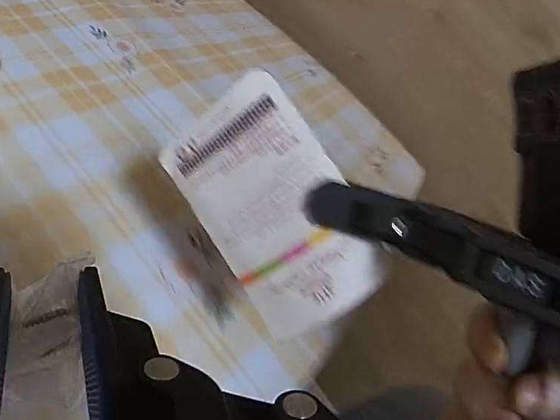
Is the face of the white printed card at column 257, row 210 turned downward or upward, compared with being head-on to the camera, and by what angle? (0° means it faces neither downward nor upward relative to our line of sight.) 14° down.
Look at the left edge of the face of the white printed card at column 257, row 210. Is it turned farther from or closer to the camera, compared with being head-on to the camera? Farther.
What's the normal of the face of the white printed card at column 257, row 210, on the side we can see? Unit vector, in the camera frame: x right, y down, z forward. x=-0.26, y=0.23, z=-0.94
